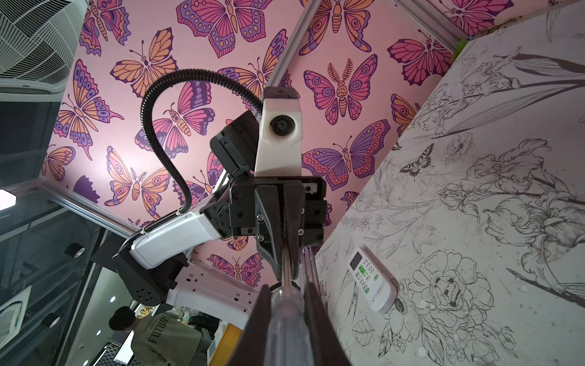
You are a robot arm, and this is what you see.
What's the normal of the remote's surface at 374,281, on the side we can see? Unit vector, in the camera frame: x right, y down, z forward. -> (-0.85, -0.50, -0.19)
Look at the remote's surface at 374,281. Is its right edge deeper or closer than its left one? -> Closer.
